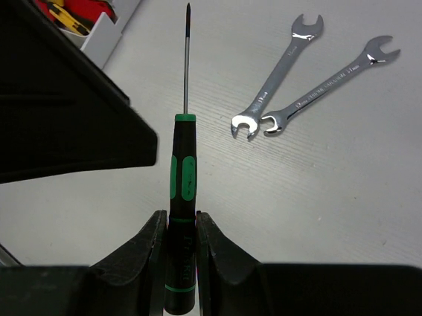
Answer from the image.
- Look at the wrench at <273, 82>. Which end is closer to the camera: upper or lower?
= the lower end
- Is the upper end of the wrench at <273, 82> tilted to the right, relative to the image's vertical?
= yes
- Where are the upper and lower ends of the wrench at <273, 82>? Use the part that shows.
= <316, 13> and <237, 139>
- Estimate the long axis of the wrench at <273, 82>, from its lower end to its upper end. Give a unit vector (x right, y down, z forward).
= x=0.53, y=-0.84, z=0.15
